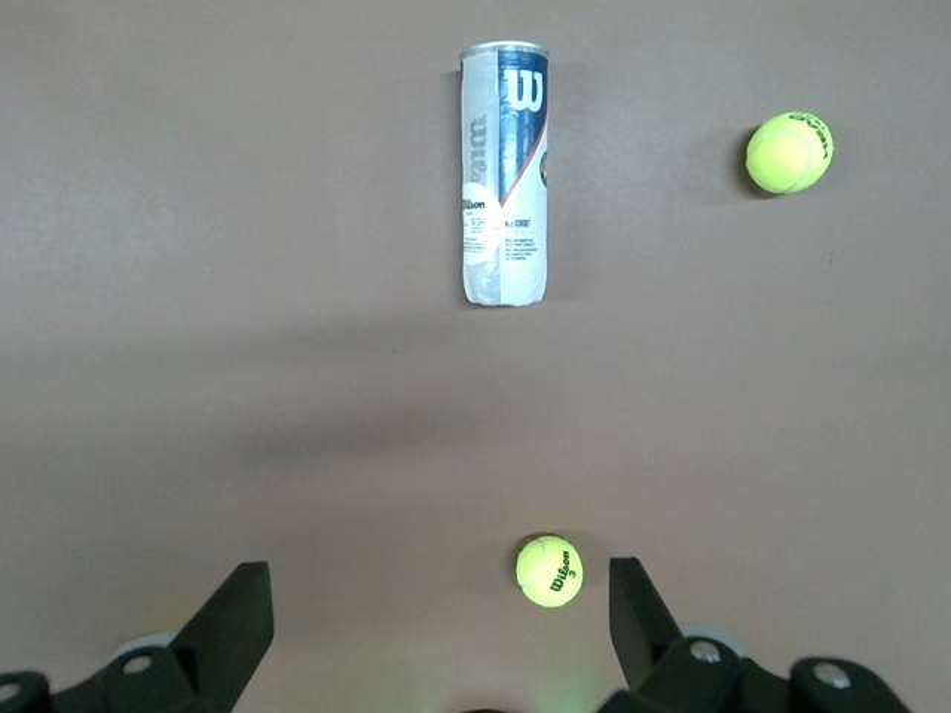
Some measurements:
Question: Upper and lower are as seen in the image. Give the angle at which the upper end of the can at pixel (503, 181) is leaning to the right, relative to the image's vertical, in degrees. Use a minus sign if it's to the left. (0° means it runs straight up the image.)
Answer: 1

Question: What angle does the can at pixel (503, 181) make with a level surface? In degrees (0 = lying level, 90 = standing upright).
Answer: 2°

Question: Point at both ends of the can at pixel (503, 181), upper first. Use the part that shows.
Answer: (505, 42) and (502, 304)

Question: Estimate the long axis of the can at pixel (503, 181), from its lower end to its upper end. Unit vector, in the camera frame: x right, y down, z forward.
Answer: x=0.00, y=-0.97, z=-0.24

